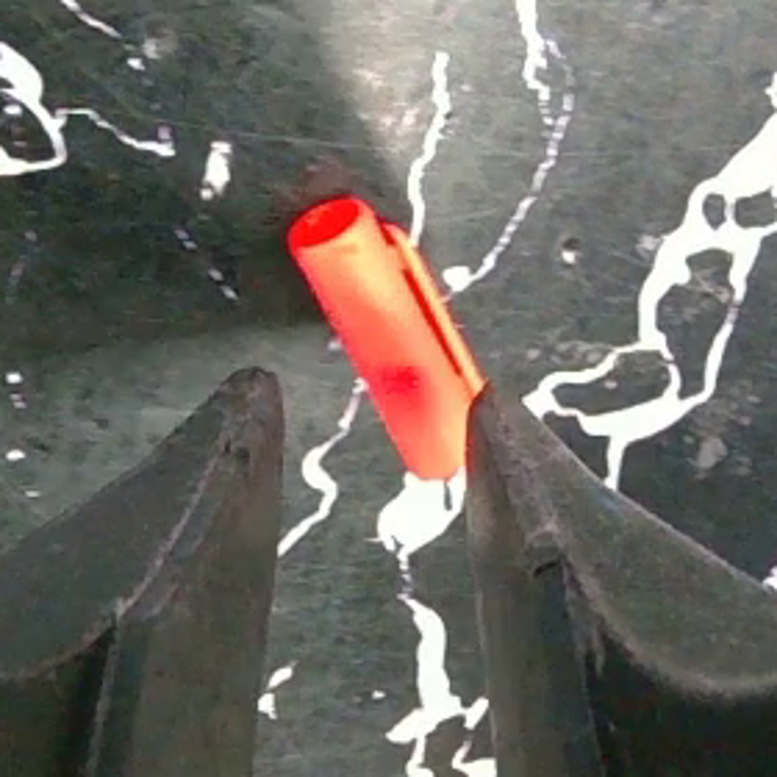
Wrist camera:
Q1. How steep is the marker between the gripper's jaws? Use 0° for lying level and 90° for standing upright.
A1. 8 degrees.

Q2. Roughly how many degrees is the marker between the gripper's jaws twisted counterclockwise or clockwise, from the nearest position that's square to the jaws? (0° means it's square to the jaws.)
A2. 26 degrees counterclockwise.

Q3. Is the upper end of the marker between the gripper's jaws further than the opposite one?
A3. No.

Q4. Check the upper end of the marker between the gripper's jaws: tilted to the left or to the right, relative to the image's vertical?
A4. To the left.

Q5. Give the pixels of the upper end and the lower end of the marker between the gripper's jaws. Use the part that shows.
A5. column 331, row 198 and column 462, row 472

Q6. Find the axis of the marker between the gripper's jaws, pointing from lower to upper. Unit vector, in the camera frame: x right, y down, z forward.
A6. x=-0.40, y=-0.80, z=-0.46

